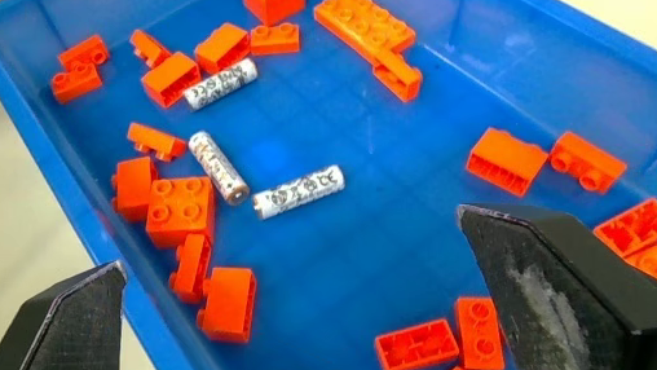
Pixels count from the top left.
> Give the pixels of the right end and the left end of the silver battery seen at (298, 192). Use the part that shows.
(343, 176) and (254, 208)
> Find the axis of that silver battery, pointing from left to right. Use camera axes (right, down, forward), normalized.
(0.87, -0.32, 0.37)
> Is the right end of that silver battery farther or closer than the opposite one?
farther
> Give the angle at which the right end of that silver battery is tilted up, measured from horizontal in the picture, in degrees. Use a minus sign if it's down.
20
